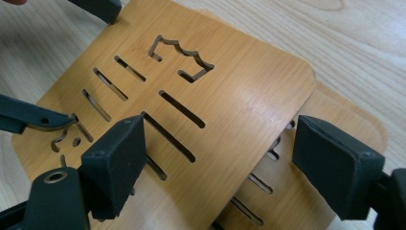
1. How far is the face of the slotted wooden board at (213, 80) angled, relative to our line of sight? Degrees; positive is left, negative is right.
12
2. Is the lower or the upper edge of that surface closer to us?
the lower edge
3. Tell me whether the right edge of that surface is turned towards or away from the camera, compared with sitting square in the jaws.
towards the camera
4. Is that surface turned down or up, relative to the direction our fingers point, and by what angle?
35 degrees up
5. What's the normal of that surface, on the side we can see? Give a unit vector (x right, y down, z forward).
(-0.23, -0.28, -0.93)
